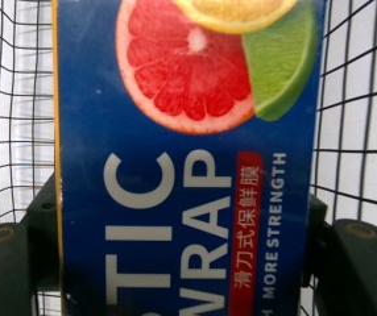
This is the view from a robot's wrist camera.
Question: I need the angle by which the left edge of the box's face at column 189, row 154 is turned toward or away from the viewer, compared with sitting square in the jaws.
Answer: away by 2°

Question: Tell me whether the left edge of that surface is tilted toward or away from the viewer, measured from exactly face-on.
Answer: toward

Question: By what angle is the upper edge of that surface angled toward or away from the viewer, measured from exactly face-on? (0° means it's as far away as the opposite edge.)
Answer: toward by 7°

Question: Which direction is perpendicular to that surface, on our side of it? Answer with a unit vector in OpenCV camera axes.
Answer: [0.14, 0.13, -0.98]

